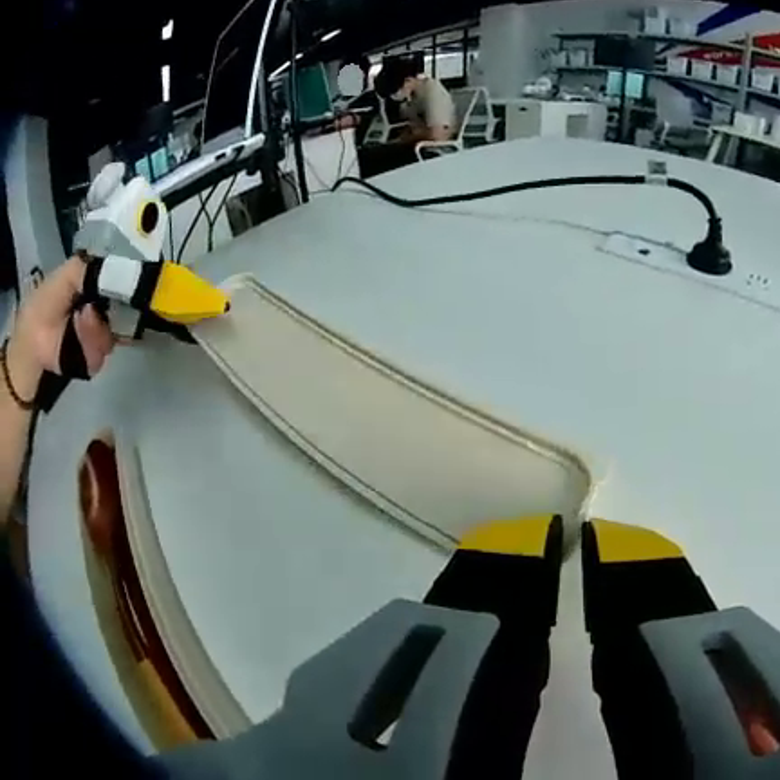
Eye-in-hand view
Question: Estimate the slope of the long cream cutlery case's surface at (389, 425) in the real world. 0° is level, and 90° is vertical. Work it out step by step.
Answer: Normal (right, down, forward): [-0.29, -0.56, -0.77]
Up: [-0.26, -0.71, -0.66]
Result: 11 degrees

